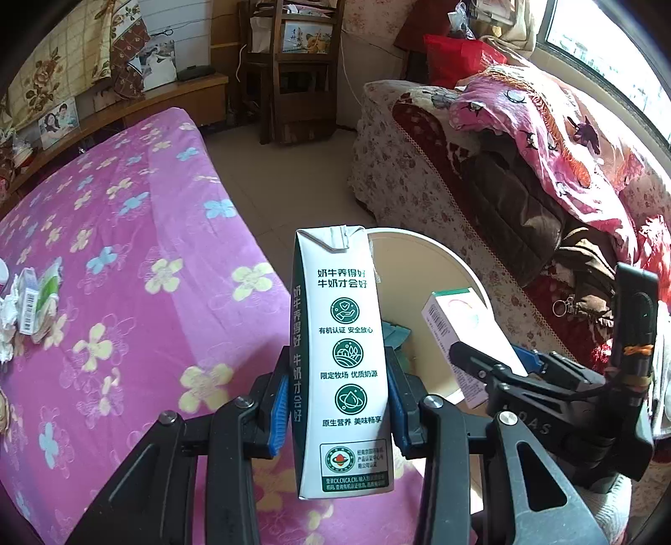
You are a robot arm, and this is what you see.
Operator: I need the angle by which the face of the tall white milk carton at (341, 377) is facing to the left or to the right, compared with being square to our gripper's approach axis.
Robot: 4 degrees to the right
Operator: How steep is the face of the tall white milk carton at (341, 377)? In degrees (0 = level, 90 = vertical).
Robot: 10 degrees
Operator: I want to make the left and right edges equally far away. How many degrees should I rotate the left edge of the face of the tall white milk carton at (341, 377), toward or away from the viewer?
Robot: turn it 5 degrees away from the viewer
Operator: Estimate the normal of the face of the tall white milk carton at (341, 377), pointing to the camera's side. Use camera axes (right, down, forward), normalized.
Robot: (0.07, -0.48, -0.87)
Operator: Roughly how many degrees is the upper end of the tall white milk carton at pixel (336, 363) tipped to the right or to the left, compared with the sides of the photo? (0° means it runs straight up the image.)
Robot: 4 degrees to the left
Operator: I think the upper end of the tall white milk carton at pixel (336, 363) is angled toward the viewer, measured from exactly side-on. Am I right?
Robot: no
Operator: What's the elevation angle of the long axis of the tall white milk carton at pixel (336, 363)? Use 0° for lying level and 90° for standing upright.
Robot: 8 degrees
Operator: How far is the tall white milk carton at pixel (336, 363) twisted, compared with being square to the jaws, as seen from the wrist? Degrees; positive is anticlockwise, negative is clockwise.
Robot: 5
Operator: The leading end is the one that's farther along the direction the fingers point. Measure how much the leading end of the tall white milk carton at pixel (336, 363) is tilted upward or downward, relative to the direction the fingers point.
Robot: 49 degrees upward
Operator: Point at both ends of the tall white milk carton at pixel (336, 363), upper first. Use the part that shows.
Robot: (328, 226) and (345, 497)
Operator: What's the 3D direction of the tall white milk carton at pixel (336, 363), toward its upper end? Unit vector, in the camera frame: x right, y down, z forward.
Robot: (-0.06, -0.87, 0.48)
